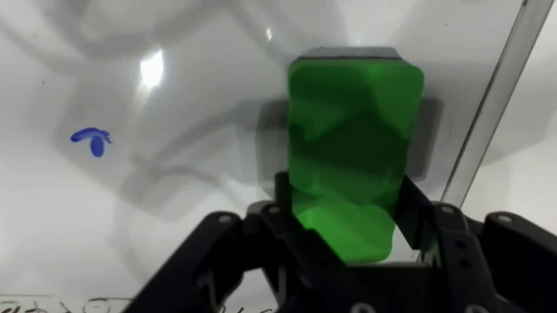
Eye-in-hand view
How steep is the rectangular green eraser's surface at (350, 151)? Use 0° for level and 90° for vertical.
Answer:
3 degrees
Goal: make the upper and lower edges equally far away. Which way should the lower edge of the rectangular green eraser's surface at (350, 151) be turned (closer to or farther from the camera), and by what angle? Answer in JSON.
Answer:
{"turn": "closer", "degrees": 22}
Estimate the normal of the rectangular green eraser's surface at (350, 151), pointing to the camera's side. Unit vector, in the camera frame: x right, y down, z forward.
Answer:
x=-0.01, y=0.38, z=-0.92
